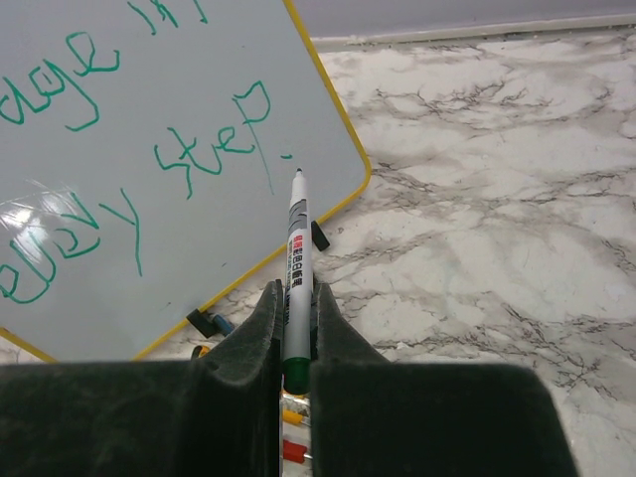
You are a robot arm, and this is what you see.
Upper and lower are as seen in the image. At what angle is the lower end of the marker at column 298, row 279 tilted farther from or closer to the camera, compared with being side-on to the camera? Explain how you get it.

Ends: lower column 296, row 394; upper column 300, row 169
Axis, upper to lower (right, down, forward): x=0.03, y=0.55, z=-0.83
Result: closer by 56°

